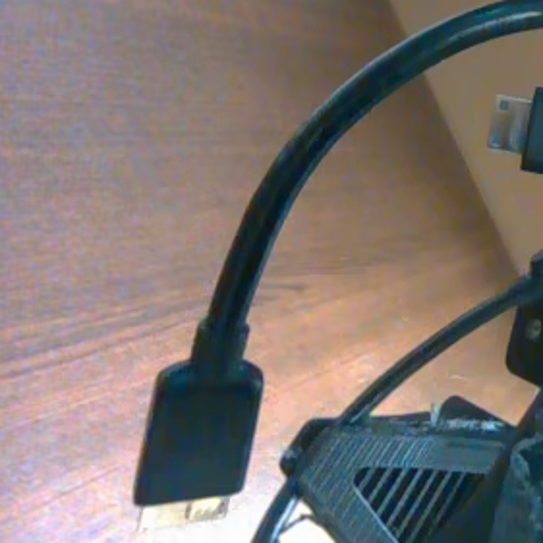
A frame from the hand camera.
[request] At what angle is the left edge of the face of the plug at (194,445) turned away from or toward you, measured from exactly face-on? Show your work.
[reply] Normal (right, down, forward): [0.00, 0.22, -0.98]
Result: 3 degrees away from me
